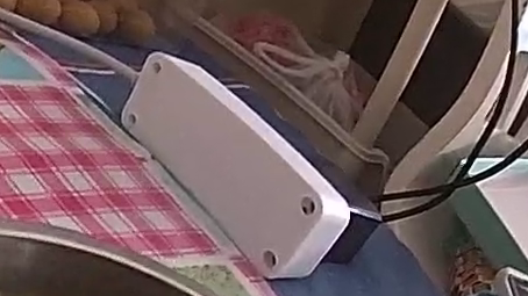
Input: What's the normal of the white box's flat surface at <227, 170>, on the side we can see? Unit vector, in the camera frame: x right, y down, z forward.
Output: x=-0.52, y=-0.12, z=-0.85
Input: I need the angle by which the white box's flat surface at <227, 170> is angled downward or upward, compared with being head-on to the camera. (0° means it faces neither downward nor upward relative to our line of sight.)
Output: 6° up
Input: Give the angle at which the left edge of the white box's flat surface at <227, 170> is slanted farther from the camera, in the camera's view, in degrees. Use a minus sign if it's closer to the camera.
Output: 34
